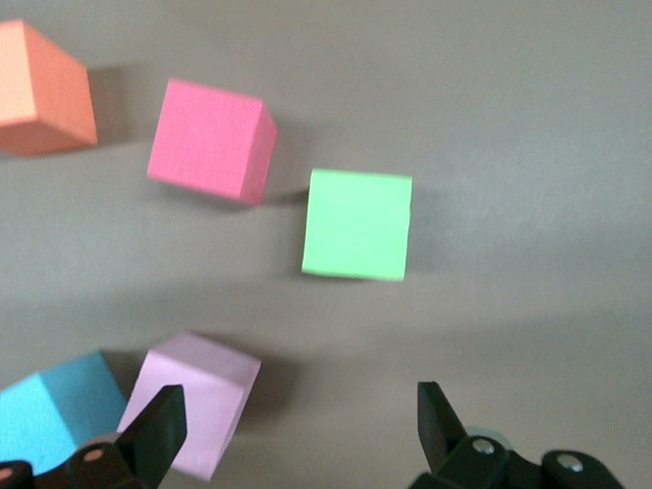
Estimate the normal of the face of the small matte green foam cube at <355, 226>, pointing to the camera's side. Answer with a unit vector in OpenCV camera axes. (-0.03, -0.01, -1.00)
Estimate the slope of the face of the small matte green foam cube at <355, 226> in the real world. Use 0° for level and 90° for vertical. 1 deg
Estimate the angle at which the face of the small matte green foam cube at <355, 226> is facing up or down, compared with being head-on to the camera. 3 deg up
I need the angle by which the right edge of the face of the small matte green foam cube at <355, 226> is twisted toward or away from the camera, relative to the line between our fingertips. 2 deg toward
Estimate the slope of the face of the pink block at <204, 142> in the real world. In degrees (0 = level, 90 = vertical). 1 deg
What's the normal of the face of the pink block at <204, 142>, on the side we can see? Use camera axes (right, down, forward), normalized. (-0.01, -0.01, -1.00)
